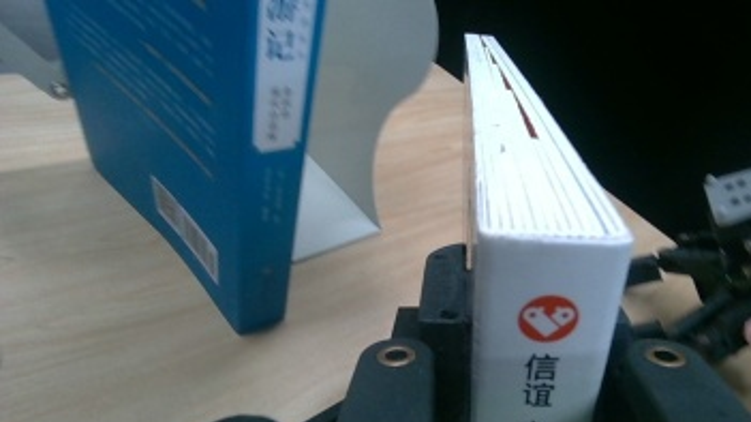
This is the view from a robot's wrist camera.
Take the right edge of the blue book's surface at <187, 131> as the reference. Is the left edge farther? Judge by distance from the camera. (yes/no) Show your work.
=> Normal (right, down, forward): x=-0.72, y=0.32, z=-0.62
Result: Yes
